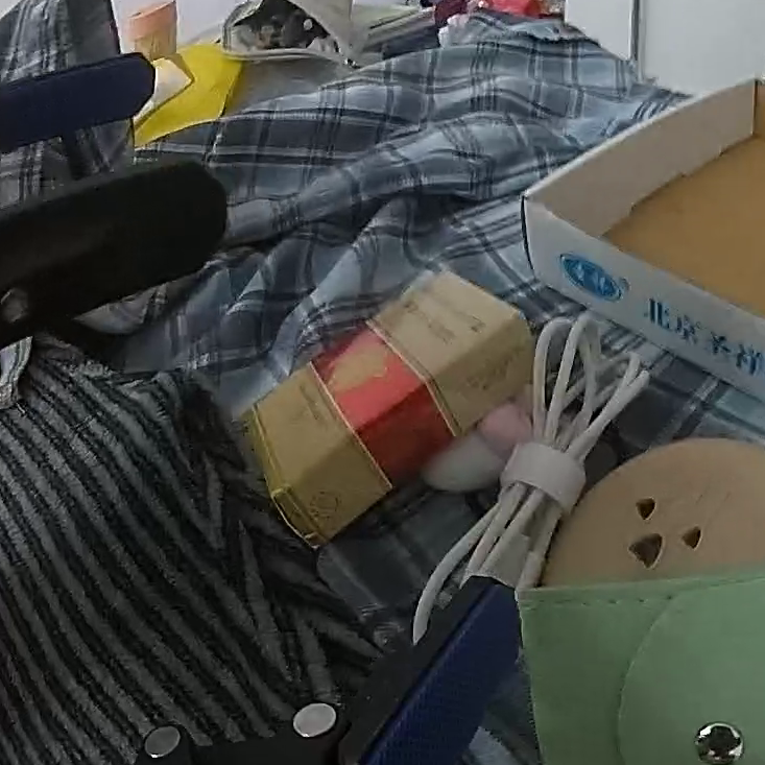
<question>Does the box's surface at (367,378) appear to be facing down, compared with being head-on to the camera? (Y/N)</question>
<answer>N</answer>
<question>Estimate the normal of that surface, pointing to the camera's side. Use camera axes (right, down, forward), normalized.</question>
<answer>x=-0.46, y=-0.73, z=-0.50</answer>
